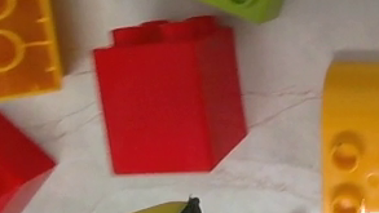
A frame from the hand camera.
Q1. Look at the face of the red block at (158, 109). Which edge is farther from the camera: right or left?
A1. Left.

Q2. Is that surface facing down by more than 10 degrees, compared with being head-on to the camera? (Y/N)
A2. Y

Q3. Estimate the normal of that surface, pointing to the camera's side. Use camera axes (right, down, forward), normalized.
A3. (-0.42, 0.28, -0.87)

